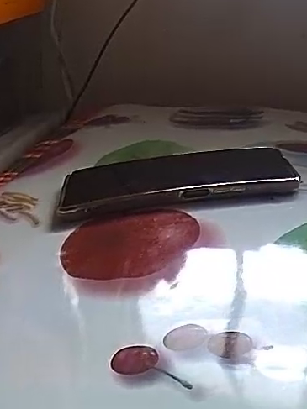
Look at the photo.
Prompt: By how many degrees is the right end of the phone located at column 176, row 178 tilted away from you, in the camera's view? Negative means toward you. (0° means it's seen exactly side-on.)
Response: 5

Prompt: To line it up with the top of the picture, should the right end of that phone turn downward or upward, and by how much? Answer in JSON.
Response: {"turn": "down", "degrees": 8}

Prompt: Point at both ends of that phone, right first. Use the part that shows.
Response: column 301, row 168 and column 54, row 201

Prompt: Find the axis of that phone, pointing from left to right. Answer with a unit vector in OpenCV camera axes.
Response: x=0.99, y=-0.11, z=0.04

